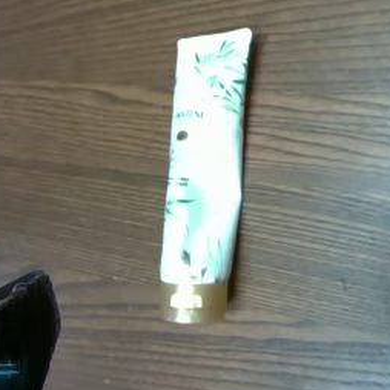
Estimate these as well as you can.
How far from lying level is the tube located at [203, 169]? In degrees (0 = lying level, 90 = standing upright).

4°

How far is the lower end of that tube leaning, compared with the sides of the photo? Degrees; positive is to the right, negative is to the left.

-3

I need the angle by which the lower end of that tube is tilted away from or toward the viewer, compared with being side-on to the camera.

4° toward the viewer

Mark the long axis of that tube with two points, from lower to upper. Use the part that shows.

[197, 323] and [210, 24]

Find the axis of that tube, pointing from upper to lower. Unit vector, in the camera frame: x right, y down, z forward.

[-0.03, 1.00, -0.02]

